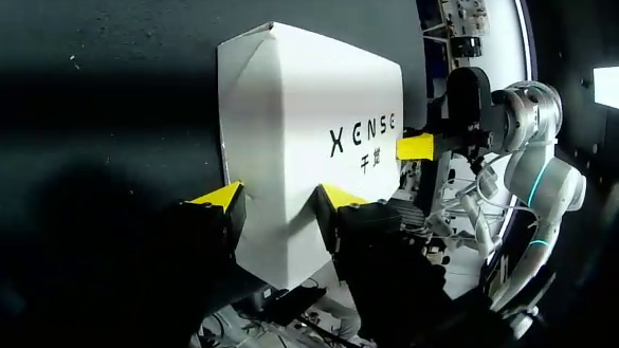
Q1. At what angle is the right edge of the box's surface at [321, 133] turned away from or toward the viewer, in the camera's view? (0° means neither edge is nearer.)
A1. away from the viewer by 54 deg

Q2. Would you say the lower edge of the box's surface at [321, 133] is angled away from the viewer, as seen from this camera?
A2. yes

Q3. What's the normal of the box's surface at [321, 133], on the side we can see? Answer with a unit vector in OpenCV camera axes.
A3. (0.78, 0.23, -0.59)

